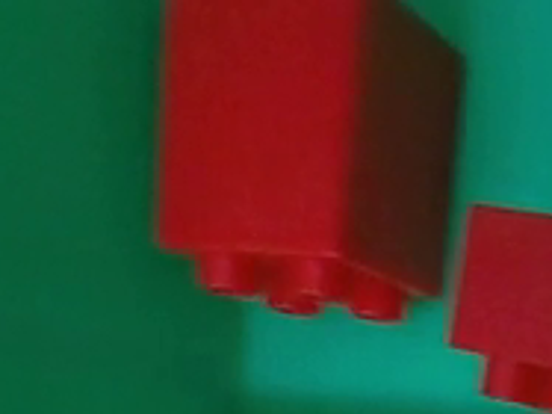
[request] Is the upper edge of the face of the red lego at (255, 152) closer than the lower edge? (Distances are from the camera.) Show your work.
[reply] Normal (right, down, forward): x=-0.55, y=-0.22, z=-0.81
Result: no
